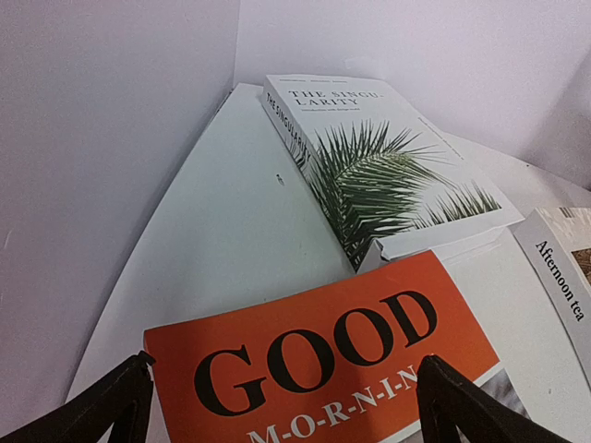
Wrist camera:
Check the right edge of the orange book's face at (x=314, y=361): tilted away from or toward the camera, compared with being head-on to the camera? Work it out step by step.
Normal (right, down, forward): [0.14, -0.65, -0.74]
Result: Away.

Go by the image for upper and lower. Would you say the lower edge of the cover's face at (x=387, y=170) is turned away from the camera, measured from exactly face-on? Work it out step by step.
Normal (right, down, forward): [0.14, -0.66, -0.73]
Result: No.

